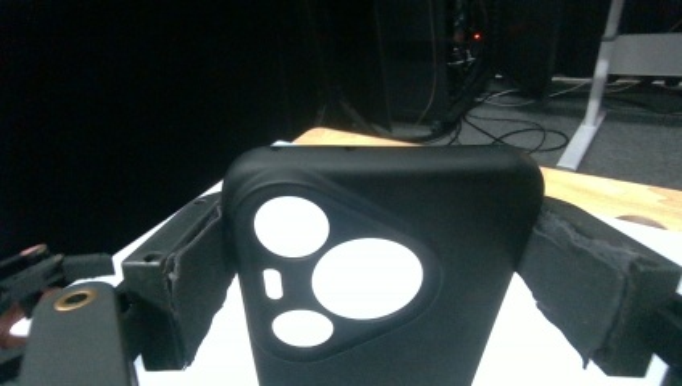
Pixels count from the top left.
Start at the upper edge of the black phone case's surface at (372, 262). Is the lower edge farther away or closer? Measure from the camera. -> farther away
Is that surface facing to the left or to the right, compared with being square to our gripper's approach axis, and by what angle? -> right by 1°
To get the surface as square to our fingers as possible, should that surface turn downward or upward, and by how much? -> turn it up by 5°
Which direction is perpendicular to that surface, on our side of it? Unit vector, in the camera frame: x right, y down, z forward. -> (0.02, 0.40, -0.92)
